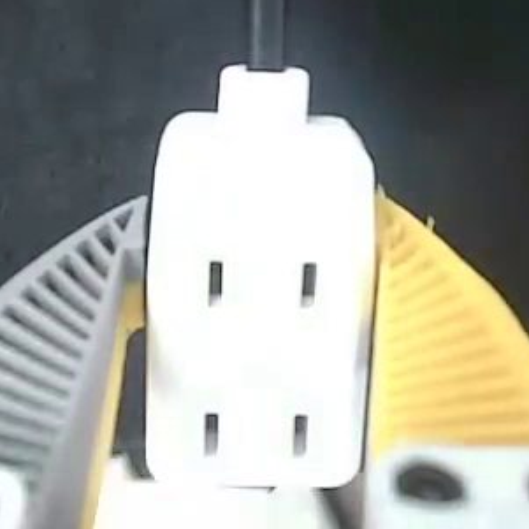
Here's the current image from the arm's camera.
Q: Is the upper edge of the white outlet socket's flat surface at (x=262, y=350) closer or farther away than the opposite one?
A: Closer.
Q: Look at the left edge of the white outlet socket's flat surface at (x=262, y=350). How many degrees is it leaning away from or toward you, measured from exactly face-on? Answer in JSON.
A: {"direction": "toward", "degrees": 2}
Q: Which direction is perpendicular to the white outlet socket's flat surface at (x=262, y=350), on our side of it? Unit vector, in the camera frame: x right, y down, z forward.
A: (0.04, 0.38, -0.93)
